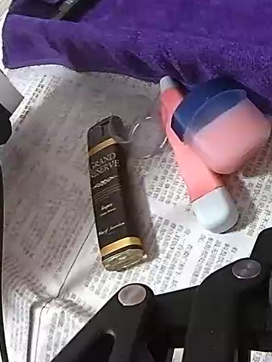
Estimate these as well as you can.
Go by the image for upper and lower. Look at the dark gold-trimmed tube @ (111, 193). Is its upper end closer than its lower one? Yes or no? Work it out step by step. Ends: upper (106, 115); lower (124, 270)
Axis, lower to upper (right, down, forward): x=-0.11, y=-0.84, z=0.53
Result: no
